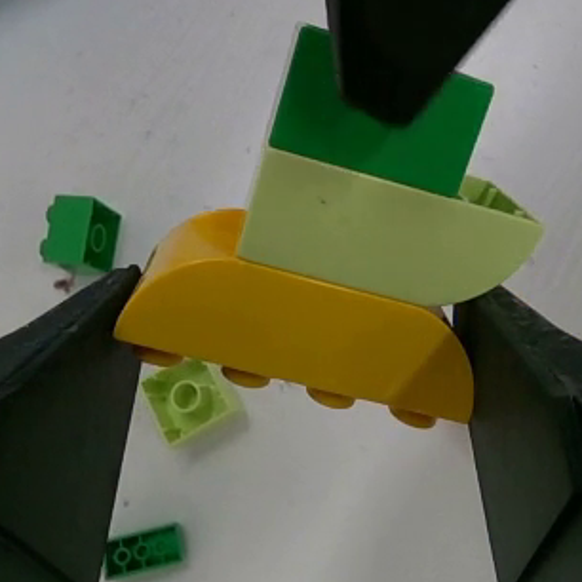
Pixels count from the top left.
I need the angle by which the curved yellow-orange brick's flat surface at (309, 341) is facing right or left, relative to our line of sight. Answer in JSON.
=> {"direction": "right", "degrees": 1}
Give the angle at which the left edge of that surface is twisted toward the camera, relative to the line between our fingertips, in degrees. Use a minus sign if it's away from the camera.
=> 2
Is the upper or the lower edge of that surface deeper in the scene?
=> lower
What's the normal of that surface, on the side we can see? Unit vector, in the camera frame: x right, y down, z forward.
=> (-0.01, 0.41, -0.91)
